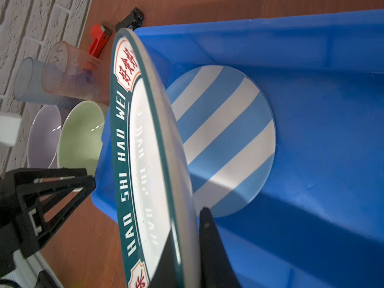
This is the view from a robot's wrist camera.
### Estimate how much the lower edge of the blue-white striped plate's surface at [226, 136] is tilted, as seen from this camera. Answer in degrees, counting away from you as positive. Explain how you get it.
Normal (right, down, forward): (-0.52, -0.05, -0.85)
Result: -5

